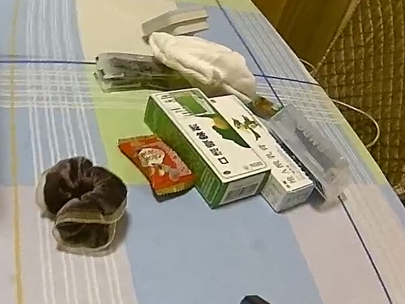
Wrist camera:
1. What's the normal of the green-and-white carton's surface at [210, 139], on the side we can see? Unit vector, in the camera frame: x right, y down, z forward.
x=0.31, y=-0.73, z=-0.61
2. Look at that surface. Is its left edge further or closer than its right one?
Closer.
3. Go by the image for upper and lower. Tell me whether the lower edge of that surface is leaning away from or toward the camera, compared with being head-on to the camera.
Toward.
